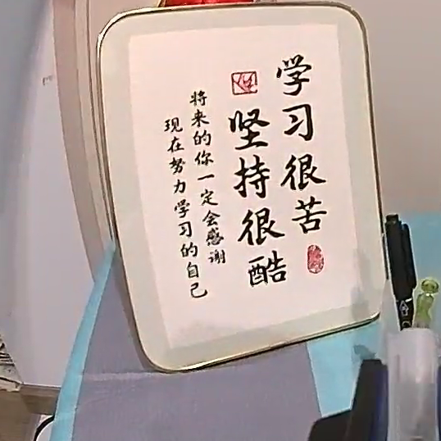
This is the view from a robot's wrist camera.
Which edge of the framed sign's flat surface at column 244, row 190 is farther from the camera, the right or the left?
The right edge
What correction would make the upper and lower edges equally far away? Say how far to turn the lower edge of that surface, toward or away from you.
Turn it 2° toward me
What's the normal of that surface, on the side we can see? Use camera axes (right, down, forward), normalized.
(0.18, 0.09, -0.98)
